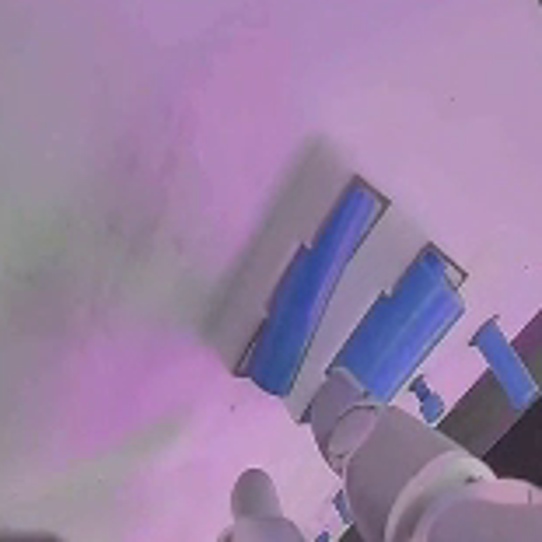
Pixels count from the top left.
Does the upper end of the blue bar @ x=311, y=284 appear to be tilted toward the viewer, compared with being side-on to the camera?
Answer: yes
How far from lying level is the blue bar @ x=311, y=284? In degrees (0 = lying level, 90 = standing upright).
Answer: 5 degrees
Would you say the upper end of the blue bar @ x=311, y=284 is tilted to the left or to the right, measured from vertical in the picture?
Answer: to the right
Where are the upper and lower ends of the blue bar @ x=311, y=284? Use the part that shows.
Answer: x=369, y=188 and x=257, y=382
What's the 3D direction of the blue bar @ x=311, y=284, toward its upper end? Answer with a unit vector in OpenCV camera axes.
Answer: (0.54, -0.81, -0.21)
